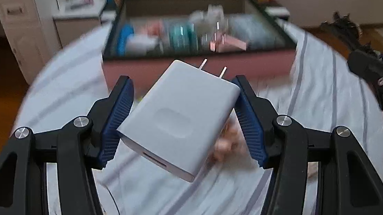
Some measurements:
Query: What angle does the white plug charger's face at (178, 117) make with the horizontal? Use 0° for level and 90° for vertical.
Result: 14°
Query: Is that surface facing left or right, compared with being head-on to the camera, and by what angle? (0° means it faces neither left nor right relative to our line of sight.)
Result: 3° right
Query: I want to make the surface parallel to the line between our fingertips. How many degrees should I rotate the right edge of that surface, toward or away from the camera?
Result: turn it 2° toward the camera
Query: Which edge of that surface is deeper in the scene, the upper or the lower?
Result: upper
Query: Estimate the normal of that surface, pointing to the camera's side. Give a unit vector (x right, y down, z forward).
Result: x=0.09, y=-0.43, z=-0.90
